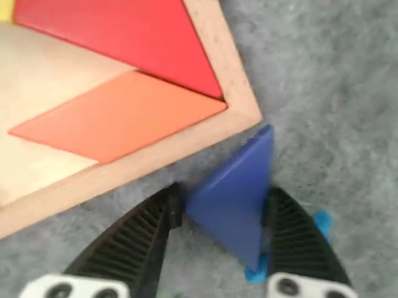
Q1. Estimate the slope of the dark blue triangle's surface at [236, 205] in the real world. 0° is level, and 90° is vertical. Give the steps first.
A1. Normal (right, down, forward): x=0.07, y=0.33, z=-0.94
Up: x=0.07, y=0.31, z=-0.95
Result: 1°

